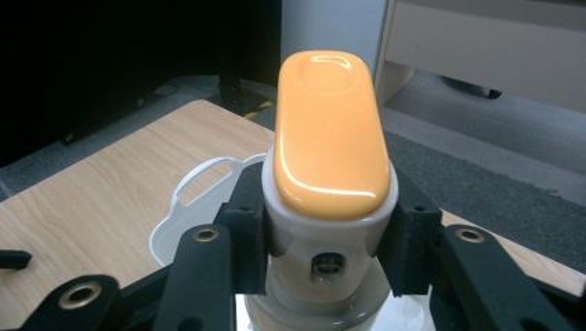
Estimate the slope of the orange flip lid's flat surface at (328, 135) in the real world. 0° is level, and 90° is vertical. 13°
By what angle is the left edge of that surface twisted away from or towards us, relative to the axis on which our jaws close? 1° towards
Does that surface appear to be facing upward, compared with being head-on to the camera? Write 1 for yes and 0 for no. 1
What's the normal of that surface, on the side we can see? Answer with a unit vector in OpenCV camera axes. (0.04, -0.56, -0.83)
